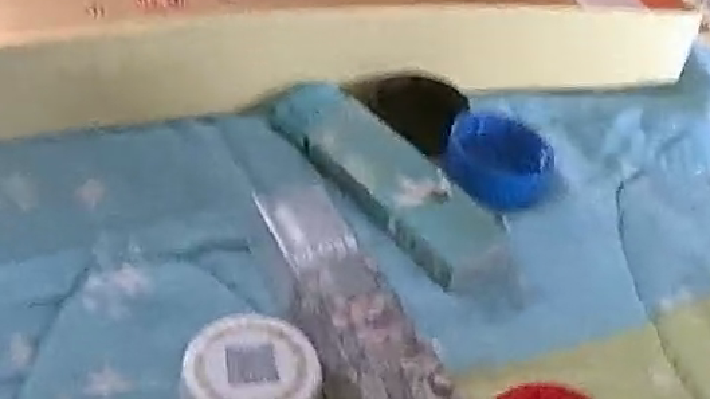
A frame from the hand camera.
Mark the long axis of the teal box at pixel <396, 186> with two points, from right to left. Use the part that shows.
<510, 291> and <280, 84>

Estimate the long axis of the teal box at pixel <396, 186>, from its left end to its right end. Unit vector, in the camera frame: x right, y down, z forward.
(0.60, 0.57, -0.57)

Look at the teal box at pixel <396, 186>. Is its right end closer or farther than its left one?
closer

